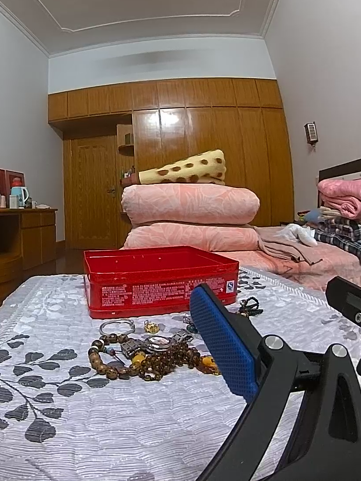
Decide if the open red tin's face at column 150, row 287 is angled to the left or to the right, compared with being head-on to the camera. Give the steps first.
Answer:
Normal (right, down, forward): [0.39, 0.09, -0.92]
Result: to the right
